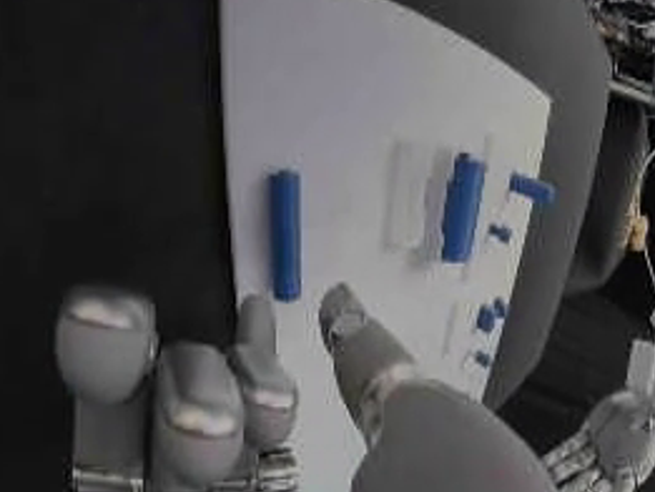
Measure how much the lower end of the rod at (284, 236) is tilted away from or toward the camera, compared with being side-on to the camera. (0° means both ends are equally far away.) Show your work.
Ends: lower (285, 302); upper (283, 169)
Axis, upper to lower (right, down, forward): [-0.04, 0.95, 0.29]
Result: 16° away
